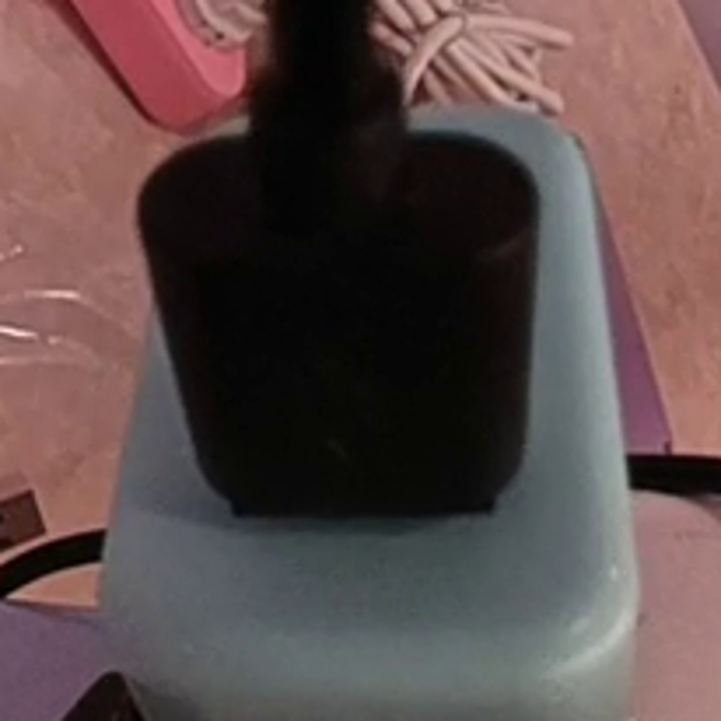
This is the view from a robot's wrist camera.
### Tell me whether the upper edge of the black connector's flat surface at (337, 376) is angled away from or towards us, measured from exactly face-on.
towards

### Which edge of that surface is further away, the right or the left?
left

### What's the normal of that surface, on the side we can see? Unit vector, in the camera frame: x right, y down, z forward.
[-0.09, 0.68, -0.73]

